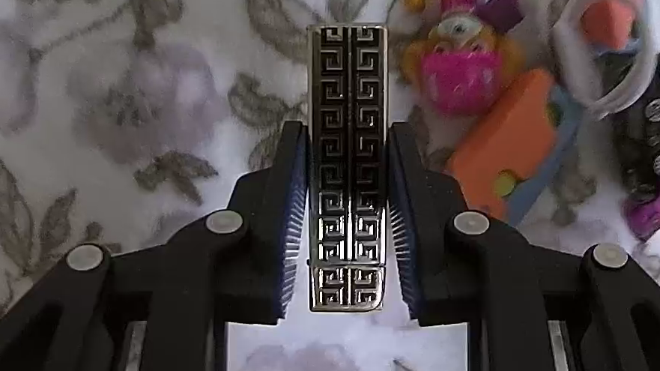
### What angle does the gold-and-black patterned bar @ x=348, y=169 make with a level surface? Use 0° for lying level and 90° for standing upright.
15 degrees.

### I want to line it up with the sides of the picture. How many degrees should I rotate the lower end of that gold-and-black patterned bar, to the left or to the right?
0 degrees.

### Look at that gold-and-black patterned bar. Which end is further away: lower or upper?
Lower.

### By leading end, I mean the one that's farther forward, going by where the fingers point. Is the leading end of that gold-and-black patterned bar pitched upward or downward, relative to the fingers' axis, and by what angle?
Up by 68 degrees.

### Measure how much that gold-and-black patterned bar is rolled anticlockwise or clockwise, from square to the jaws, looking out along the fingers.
Anticlockwise by 1 degree.

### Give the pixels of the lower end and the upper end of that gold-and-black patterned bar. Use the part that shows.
x=349, y=311 and x=347, y=24

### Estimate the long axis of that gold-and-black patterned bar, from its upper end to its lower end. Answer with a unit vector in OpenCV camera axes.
x=0.01, y=0.97, z=0.26

